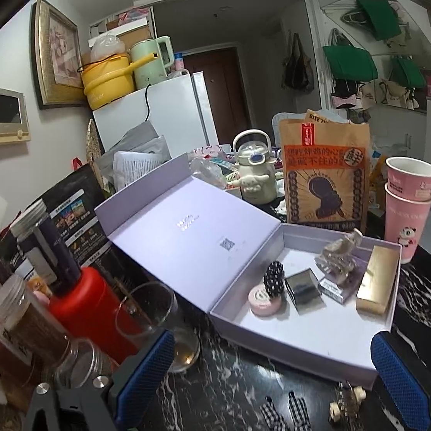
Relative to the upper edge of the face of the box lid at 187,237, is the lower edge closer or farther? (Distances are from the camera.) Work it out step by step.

Normal (right, down, forward): [0.06, -0.73, -0.68]
Result: closer

